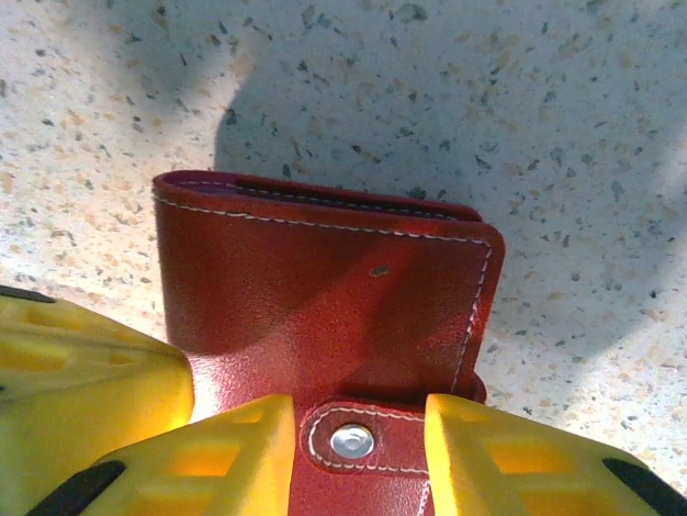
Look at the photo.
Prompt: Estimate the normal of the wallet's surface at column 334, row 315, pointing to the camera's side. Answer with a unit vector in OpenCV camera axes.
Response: [-0.08, 0.36, -0.93]

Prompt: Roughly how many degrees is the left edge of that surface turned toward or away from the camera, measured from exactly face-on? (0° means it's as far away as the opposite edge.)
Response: 6 degrees away

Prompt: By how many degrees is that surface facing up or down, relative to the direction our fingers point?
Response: 5 degrees up

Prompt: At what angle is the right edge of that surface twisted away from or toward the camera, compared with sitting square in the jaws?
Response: 3 degrees toward

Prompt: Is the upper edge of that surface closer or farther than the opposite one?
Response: closer

